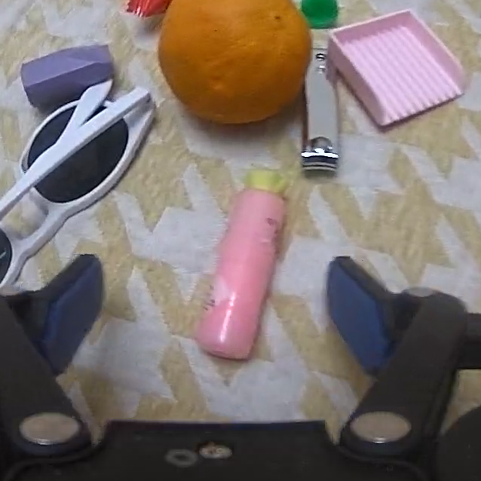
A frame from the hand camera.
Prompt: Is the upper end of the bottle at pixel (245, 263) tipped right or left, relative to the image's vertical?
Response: Right

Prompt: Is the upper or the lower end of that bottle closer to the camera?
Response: The lower end

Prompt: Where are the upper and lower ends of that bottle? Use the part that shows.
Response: (267, 169) and (222, 357)

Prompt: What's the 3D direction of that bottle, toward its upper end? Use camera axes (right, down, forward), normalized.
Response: [0.22, -0.91, 0.34]

